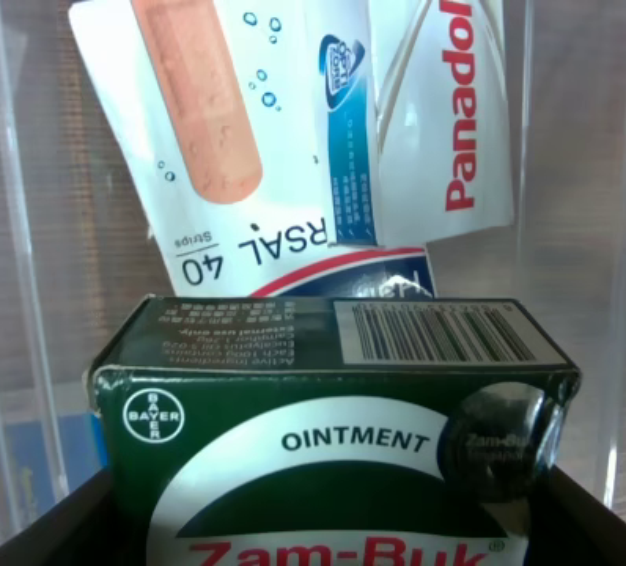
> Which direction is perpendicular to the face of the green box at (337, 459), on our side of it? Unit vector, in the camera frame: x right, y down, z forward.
(0.01, 0.34, -0.94)
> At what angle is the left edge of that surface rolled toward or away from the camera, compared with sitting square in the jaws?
toward by 3 degrees
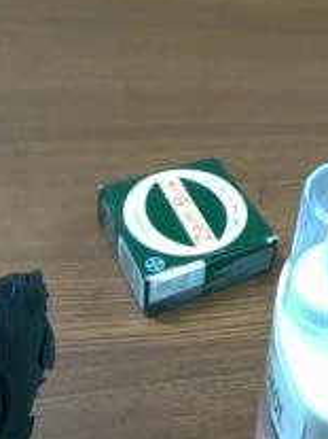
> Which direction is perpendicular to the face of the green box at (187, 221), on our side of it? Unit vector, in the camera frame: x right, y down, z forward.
(0.05, -0.73, -0.68)
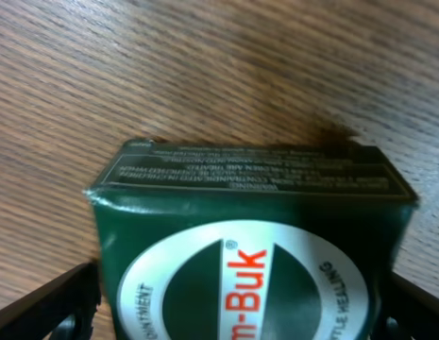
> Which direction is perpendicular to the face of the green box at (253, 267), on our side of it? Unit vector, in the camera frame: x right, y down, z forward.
(-0.07, 0.42, -0.91)
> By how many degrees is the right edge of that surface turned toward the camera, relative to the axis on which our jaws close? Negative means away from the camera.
1
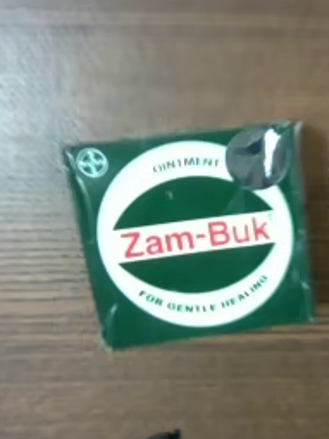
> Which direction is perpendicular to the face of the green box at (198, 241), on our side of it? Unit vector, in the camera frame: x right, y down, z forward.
(-0.21, 0.16, -0.96)
